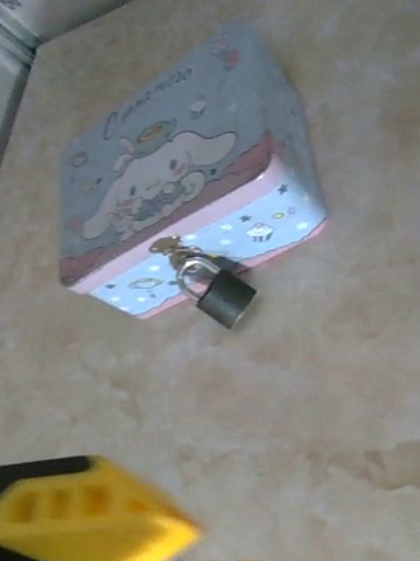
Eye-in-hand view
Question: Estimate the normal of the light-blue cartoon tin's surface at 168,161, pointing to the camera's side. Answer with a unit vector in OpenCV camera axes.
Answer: x=-0.60, y=-0.37, z=-0.71

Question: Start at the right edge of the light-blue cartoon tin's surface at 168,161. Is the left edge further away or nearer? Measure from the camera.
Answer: further away

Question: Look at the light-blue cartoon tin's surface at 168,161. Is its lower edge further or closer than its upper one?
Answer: closer

